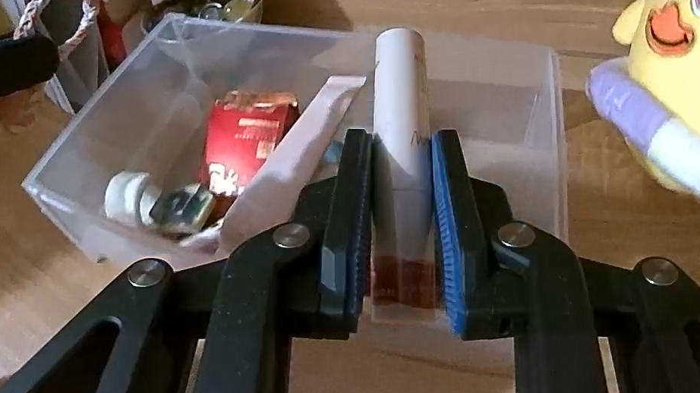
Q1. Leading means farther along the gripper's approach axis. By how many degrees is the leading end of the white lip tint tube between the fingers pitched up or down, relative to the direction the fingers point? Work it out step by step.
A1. Ends: upper (400,28); lower (403,320)
Axis, lower to upper (right, down, forward): x=0.05, y=-0.93, z=0.36
Fingers: x=0.08, y=-0.57, z=0.81
Result: 34° up

